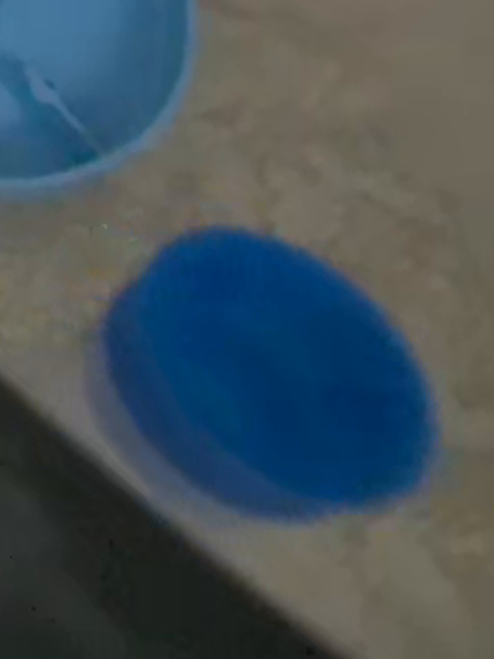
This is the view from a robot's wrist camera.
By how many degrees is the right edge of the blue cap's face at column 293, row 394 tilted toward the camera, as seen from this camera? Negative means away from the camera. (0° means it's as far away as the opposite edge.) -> -11
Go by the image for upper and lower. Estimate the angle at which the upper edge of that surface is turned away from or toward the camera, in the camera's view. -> Away from the camera by 3 degrees
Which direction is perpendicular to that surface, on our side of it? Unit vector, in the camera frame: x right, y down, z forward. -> (0.18, -0.07, -0.98)
